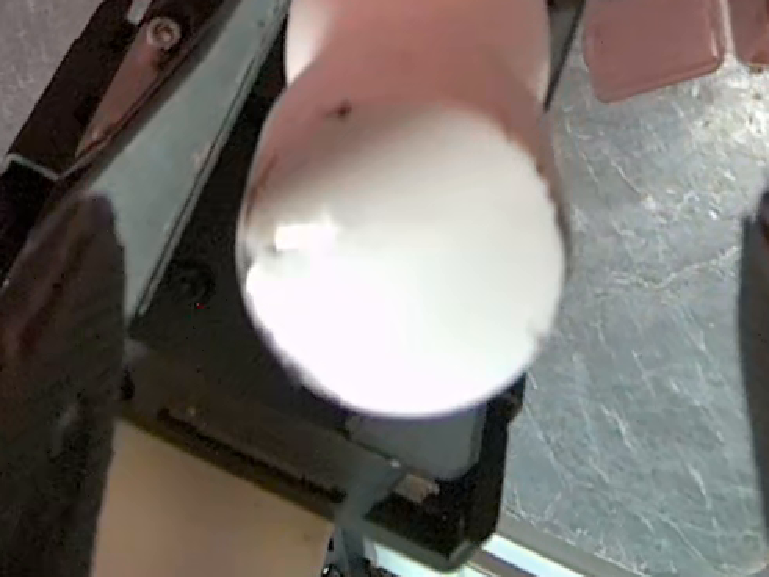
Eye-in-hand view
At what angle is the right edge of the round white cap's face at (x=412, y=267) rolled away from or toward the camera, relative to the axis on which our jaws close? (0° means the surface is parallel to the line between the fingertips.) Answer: 3° toward the camera
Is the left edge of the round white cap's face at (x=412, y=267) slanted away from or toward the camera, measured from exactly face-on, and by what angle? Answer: 3° away from the camera
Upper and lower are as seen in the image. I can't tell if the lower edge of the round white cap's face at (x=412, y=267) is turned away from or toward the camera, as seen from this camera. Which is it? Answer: Away from the camera
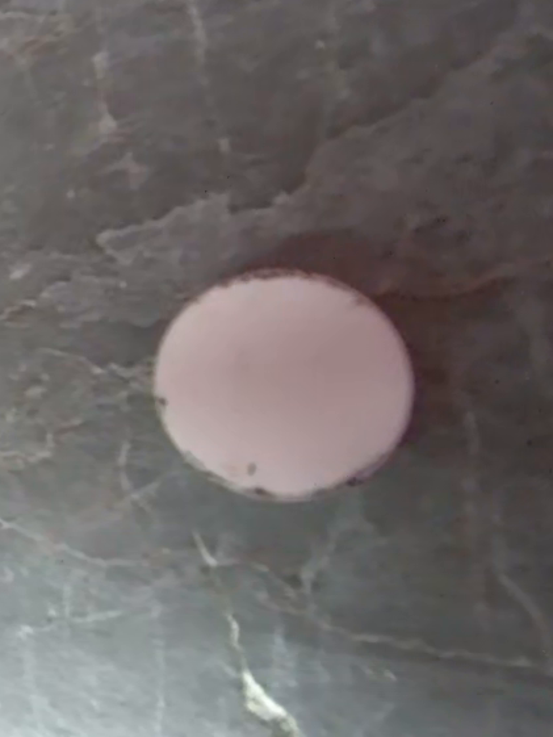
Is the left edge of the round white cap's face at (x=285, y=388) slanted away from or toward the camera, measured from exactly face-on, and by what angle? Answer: 2° away from the camera
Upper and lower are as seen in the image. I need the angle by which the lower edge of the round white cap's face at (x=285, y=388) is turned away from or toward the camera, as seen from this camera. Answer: 1° away from the camera
